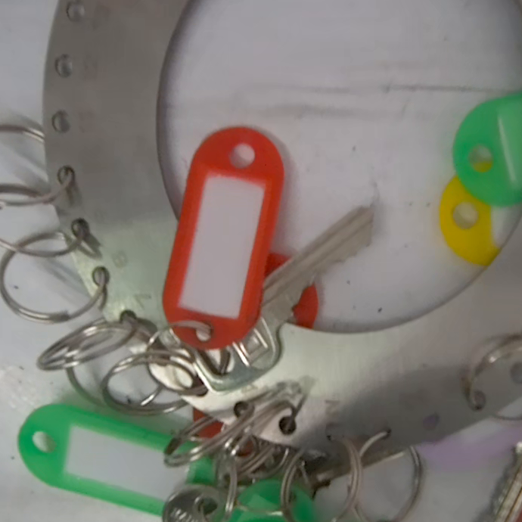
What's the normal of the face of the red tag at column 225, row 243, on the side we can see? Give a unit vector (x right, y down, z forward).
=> (-0.02, -0.20, -0.98)
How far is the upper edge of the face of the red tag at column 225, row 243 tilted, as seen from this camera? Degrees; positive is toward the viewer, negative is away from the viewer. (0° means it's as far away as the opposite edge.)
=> -13
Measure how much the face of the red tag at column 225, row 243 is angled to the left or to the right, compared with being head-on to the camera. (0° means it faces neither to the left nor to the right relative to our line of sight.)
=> 5° to the left
